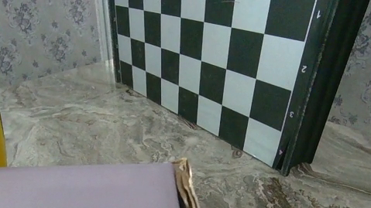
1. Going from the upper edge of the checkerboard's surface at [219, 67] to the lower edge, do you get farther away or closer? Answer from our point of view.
farther away
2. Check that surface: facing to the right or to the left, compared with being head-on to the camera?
left
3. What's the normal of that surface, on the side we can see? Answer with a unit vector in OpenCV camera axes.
[-0.77, 0.23, -0.59]
